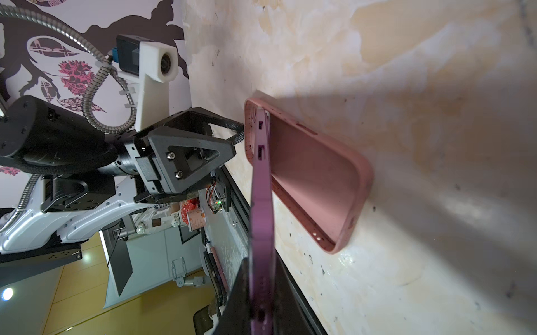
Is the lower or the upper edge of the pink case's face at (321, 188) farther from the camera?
Lower
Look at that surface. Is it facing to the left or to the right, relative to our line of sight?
Left
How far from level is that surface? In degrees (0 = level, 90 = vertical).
2 deg
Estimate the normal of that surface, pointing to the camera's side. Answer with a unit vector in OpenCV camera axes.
(-0.86, 0.23, -0.45)
